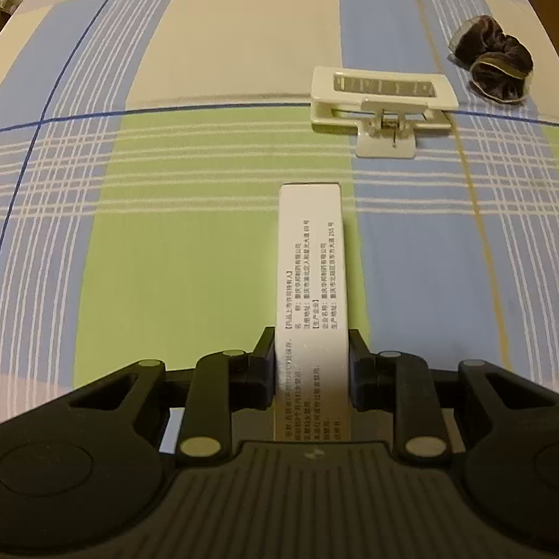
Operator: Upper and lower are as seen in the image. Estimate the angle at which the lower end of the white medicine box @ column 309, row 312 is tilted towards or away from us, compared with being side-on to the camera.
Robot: Towards by 12°
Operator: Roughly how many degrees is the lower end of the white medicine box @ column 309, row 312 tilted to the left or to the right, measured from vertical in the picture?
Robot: 0°
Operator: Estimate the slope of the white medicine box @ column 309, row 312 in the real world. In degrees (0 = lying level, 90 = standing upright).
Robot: 0°
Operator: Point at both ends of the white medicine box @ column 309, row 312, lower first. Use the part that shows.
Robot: column 309, row 441 and column 310, row 183
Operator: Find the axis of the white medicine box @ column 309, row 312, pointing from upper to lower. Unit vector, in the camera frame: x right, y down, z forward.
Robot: [-0.03, 0.96, -0.26]
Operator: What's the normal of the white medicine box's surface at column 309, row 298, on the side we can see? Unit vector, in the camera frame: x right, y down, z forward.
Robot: [-0.08, -0.27, -0.96]
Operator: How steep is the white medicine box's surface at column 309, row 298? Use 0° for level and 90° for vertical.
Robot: 2°
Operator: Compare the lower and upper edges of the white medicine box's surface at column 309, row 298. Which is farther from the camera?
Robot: Upper
